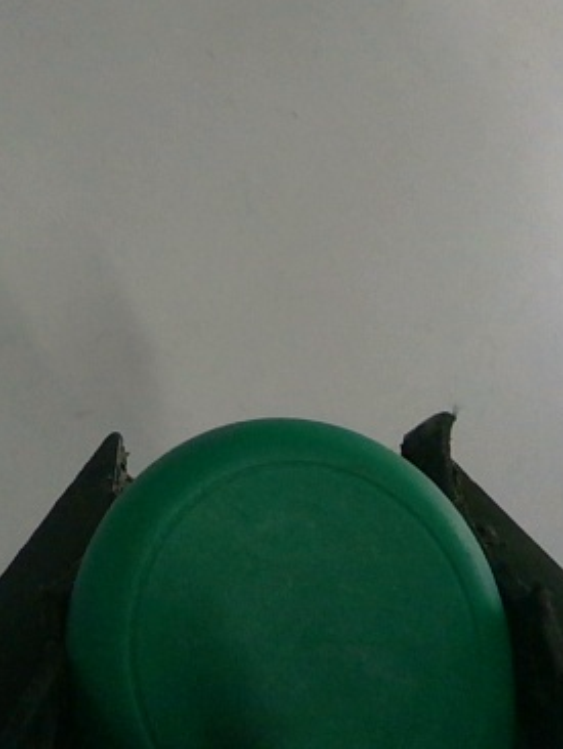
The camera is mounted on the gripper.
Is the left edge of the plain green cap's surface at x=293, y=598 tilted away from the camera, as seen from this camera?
no
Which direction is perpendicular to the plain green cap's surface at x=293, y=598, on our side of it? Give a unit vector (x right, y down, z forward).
x=0.19, y=-0.32, z=-0.93
